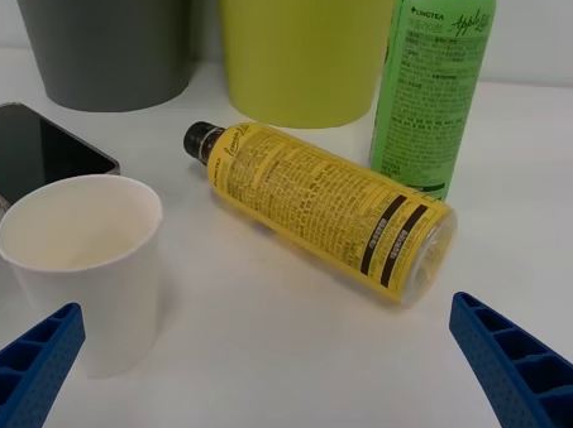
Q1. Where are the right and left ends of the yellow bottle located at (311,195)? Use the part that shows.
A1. (438,270) and (190,125)

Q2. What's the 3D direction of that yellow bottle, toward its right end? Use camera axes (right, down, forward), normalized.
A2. x=0.73, y=0.46, z=-0.50

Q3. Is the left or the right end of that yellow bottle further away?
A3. the left end

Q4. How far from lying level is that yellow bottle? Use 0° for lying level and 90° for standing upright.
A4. 2°

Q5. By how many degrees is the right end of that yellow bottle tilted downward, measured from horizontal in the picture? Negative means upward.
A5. 30

